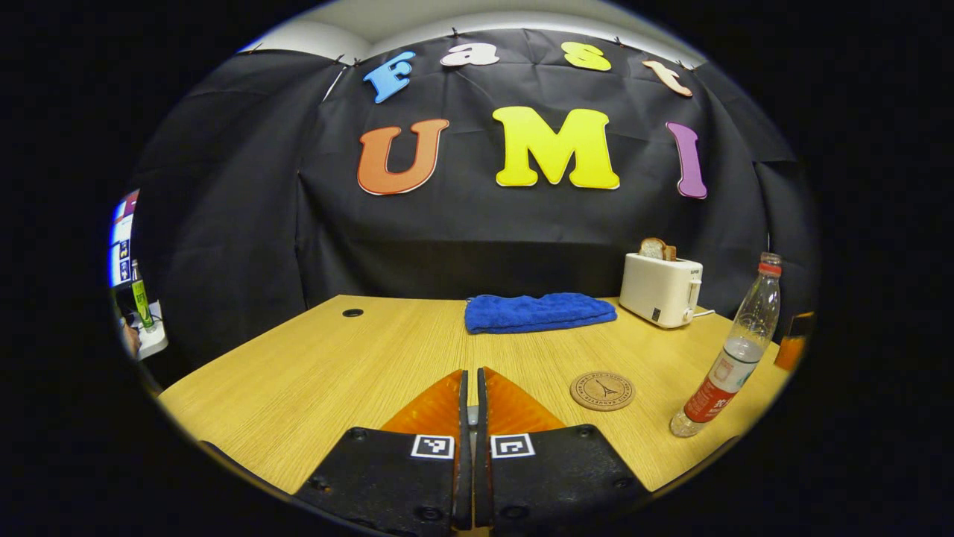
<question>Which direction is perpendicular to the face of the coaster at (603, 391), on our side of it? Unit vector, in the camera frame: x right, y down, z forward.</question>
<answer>(-0.01, -0.98, -0.17)</answer>
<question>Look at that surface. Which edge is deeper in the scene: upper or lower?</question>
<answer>upper</answer>
